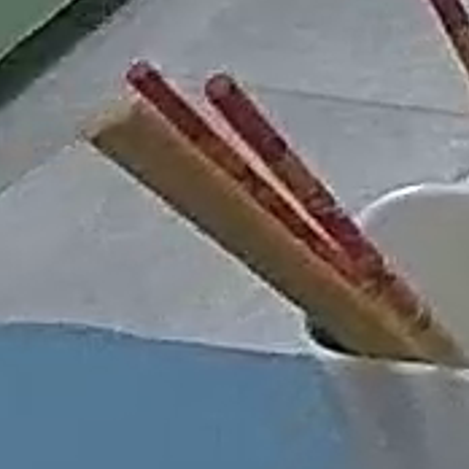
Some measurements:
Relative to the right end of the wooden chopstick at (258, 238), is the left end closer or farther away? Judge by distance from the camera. Closer.
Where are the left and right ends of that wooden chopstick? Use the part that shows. (108, 107) and (410, 367)
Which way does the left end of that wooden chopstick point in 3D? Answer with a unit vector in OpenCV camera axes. [-0.61, -0.52, -0.60]
